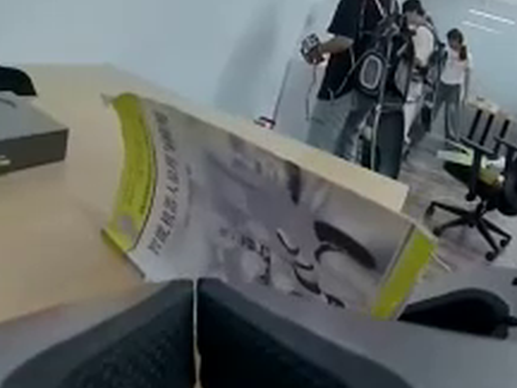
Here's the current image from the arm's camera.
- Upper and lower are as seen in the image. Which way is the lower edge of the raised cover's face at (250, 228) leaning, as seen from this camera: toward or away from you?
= Away from me.
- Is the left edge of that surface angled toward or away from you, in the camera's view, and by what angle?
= 36° away from me.
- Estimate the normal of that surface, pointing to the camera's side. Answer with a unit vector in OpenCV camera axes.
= x=-0.54, y=0.23, z=-0.81
